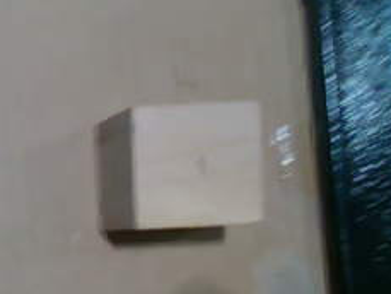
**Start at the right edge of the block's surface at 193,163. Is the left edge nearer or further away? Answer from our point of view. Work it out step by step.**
Normal (right, down, forward): (0.41, -0.12, -0.90)
Result: Nearer

